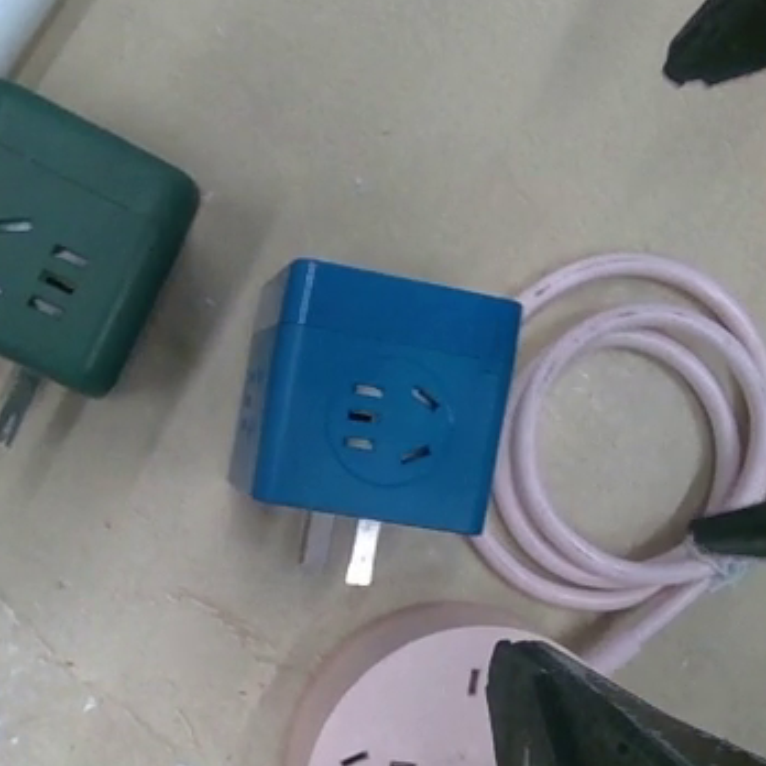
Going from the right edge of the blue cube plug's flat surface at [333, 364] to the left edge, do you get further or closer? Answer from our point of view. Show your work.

Normal (right, down, forward): [0.25, -0.04, -0.97]
Result: closer

